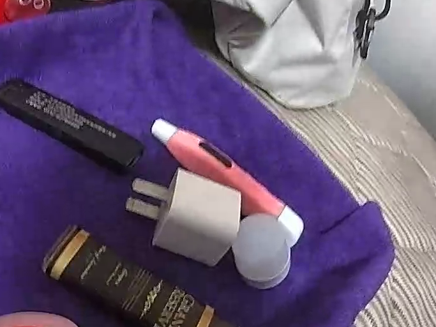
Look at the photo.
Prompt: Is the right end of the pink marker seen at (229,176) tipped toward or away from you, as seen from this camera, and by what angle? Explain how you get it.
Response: Ends: right (302,231); left (152,126)
Axis, left to right (right, down, forward): x=0.83, y=0.53, z=-0.14
Result: toward by 6°

